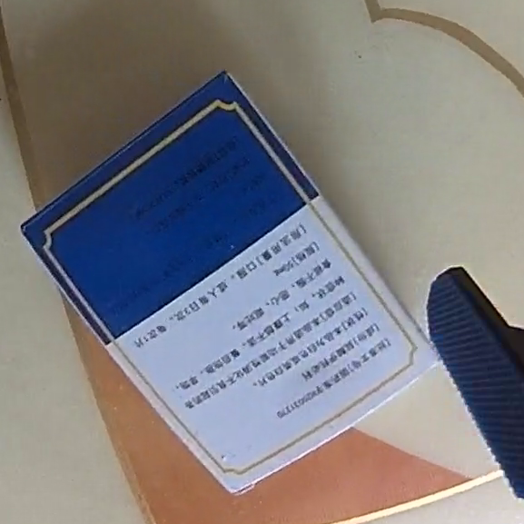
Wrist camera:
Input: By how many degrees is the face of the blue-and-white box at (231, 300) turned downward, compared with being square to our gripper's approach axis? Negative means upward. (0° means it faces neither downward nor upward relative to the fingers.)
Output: -18
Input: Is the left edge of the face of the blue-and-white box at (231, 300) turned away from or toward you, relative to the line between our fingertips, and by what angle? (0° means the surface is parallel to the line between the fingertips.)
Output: 6 deg away from me
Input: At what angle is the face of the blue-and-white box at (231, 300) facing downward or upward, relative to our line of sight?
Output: 15 deg downward
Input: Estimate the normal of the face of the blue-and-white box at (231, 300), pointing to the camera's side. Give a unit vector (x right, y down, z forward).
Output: (0.00, 0.20, -0.98)
